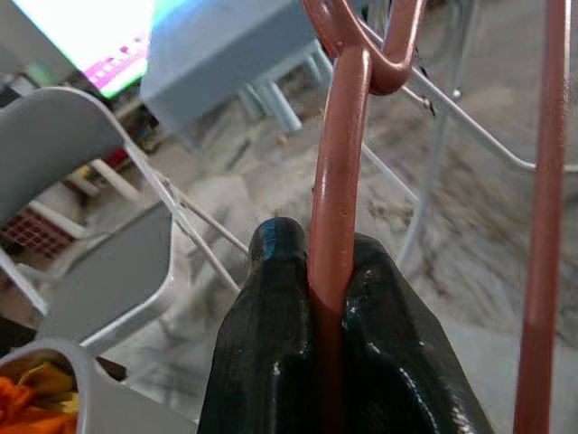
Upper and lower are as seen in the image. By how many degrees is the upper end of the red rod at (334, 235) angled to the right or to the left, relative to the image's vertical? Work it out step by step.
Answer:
Ends: upper (345, 46); lower (321, 432)
Result: To the right by 4°.
